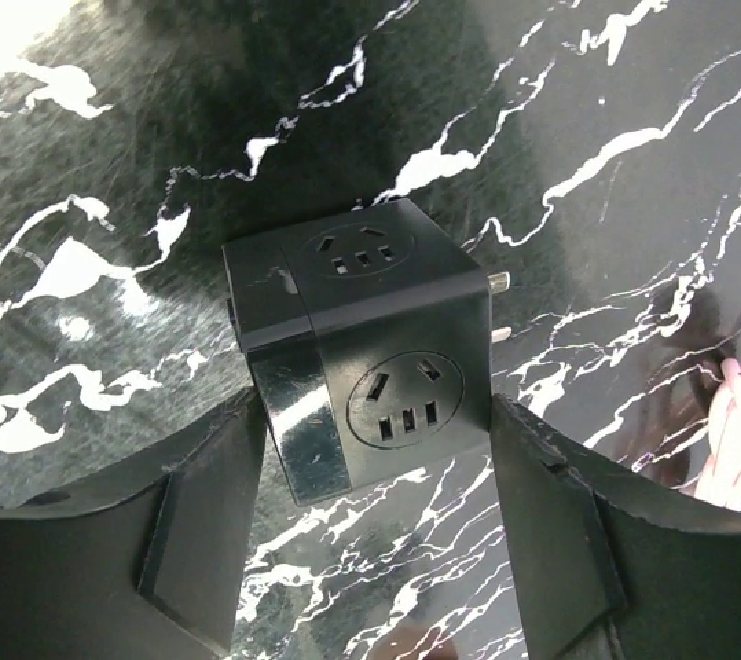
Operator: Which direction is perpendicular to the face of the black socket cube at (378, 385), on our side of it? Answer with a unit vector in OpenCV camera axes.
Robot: [0.28, 0.50, -0.82]
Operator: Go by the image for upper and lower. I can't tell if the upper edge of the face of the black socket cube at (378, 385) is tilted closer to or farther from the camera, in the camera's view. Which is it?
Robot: closer
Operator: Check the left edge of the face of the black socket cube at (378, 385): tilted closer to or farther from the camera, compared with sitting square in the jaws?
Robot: closer
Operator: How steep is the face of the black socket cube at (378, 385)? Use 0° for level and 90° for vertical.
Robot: 1 deg
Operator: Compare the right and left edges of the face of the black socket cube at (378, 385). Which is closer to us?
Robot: left
